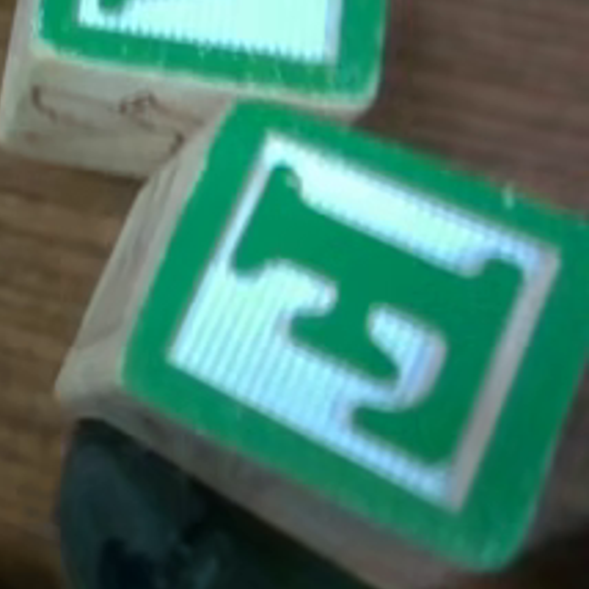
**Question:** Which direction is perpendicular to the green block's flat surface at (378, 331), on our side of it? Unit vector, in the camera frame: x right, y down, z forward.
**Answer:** (0.31, -0.16, -0.94)

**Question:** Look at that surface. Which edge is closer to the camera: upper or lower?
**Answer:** lower

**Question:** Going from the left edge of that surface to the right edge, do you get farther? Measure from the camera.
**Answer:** yep

